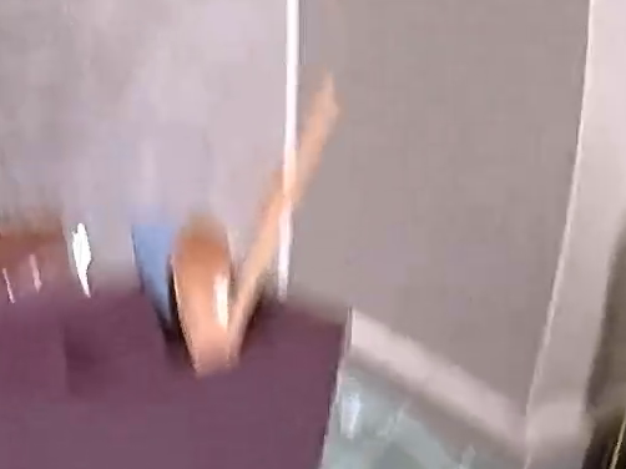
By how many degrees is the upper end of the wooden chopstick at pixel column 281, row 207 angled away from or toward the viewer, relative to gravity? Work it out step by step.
Ends: upper column 337, row 80; lower column 223, row 336
Axis, lower to upper (right, down, forward): (0.38, -0.85, 0.36)
Up: (0.11, -0.97, -0.23)
Result: 34 degrees away

